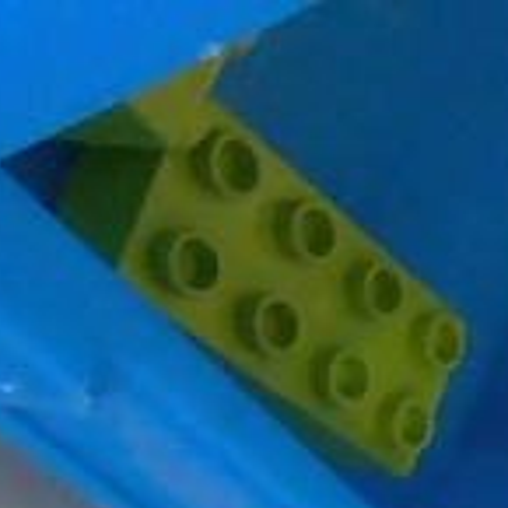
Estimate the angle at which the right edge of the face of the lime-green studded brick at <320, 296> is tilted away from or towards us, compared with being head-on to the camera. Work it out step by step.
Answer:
Normal (right, down, forward): [0.64, -0.01, -0.77]
Result: 42 degrees away from us
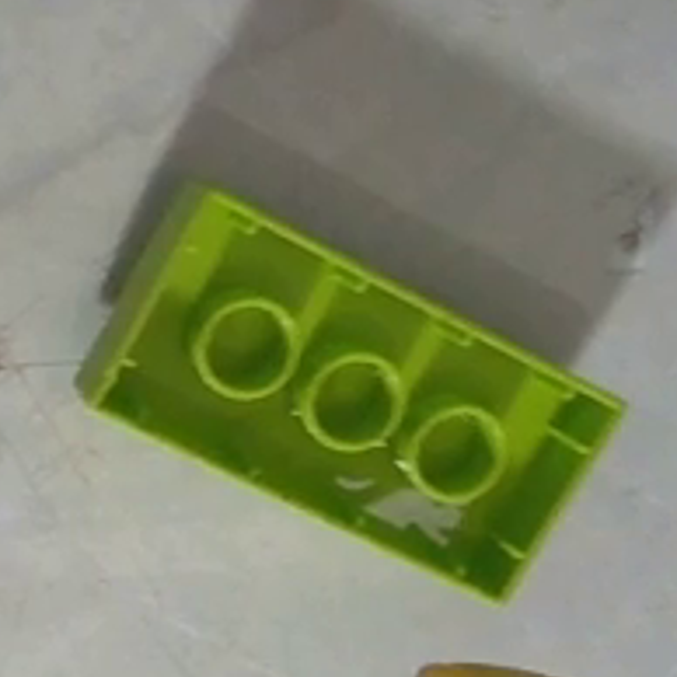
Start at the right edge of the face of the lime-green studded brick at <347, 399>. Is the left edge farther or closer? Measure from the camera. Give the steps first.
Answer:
Normal (right, down, forward): [0.38, 0.22, -0.90]
Result: closer
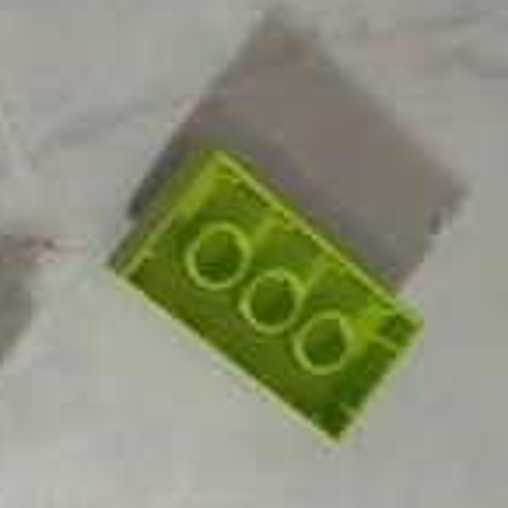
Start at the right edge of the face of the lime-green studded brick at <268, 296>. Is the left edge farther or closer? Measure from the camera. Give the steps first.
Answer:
Normal (right, down, forward): [0.46, 0.24, -0.86]
Result: closer
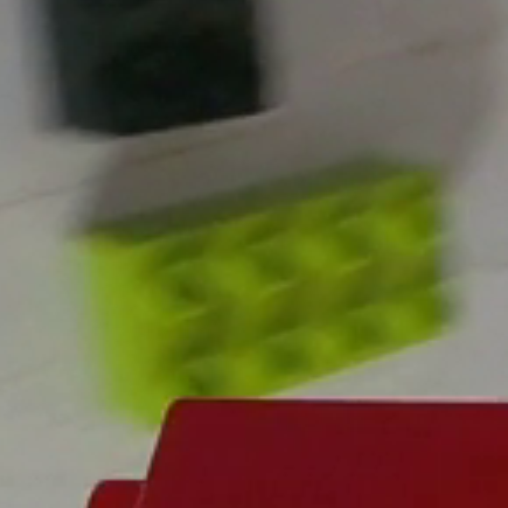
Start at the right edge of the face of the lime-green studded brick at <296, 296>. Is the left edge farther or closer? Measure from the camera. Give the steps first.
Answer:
Normal (right, down, forward): [0.51, 0.14, -0.85]
Result: closer
